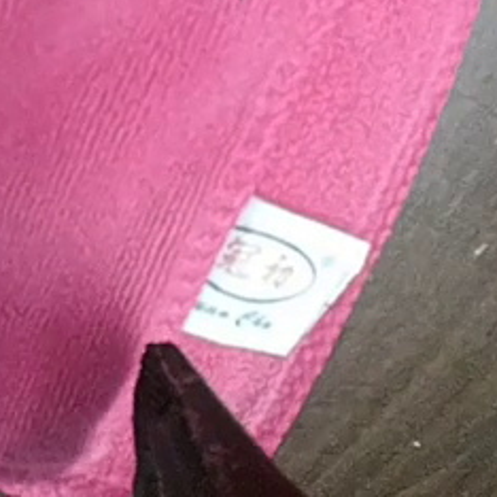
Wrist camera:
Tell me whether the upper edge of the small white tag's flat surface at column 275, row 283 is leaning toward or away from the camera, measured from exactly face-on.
toward

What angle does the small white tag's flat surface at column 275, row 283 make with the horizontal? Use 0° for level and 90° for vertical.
5 deg

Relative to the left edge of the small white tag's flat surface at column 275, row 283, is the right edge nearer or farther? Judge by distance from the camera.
farther

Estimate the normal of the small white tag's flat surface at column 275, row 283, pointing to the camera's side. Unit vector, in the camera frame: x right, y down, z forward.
[0.36, 0.51, -0.78]

